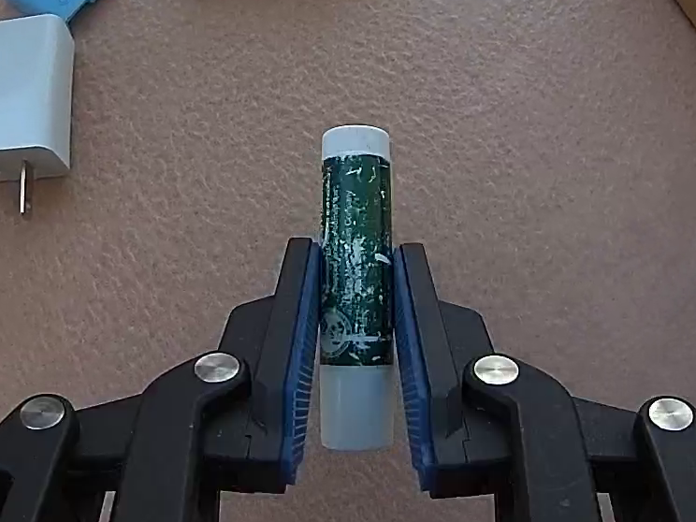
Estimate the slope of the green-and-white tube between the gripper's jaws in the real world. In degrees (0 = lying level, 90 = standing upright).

4°

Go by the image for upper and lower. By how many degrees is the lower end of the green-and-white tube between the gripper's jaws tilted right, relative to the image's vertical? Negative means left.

1

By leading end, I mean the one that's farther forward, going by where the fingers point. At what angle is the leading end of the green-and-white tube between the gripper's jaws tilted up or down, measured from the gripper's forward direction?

53° up

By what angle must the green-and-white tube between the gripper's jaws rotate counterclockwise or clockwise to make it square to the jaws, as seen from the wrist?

Turn it 1° clockwise

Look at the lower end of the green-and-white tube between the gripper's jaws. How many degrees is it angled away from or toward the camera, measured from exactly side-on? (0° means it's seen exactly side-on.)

4° toward the camera

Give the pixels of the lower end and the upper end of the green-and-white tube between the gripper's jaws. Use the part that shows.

(359, 450) and (354, 125)

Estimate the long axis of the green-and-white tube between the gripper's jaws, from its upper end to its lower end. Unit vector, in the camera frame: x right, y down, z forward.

x=0.01, y=0.99, z=-0.12

